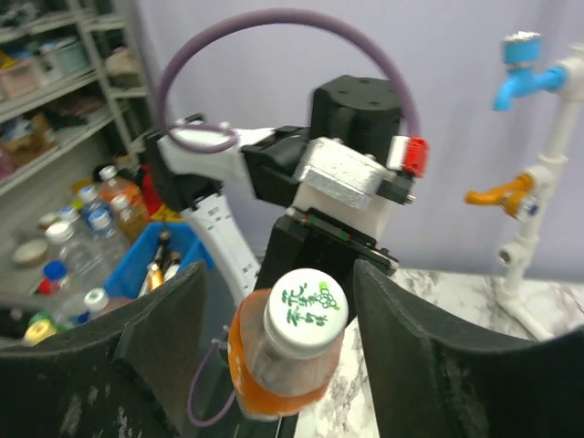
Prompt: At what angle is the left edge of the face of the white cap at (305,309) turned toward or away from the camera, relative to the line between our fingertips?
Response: 7° toward

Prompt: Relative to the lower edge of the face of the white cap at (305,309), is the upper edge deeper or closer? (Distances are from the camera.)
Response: deeper

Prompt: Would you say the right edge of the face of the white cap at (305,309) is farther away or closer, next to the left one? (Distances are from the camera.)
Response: farther away

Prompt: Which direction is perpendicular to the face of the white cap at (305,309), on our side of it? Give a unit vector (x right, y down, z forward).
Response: [0.11, -0.57, -0.81]

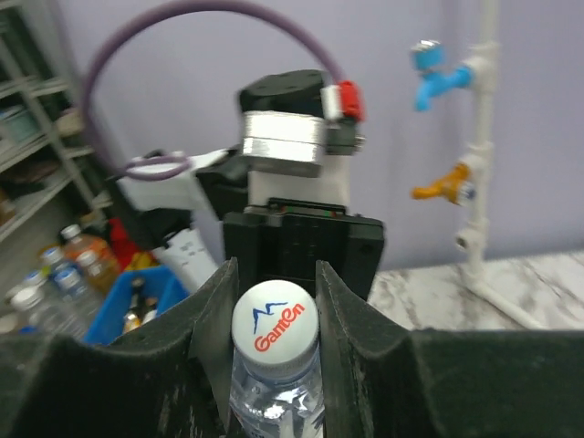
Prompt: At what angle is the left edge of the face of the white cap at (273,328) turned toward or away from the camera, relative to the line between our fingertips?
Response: 1° toward

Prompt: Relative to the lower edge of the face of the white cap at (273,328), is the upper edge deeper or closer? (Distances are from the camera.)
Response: deeper

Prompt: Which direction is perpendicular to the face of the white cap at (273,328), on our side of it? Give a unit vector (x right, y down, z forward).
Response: [0.00, -0.57, -0.82]

